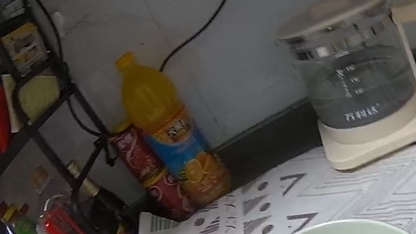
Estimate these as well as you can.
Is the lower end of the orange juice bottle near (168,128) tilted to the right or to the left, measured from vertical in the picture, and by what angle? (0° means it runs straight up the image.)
34° right
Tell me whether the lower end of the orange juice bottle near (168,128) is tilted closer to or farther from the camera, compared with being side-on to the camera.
farther
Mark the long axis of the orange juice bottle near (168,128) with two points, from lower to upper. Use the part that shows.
(219,199) and (122,55)
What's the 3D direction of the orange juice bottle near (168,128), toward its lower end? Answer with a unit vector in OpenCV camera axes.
(0.55, 0.81, 0.20)
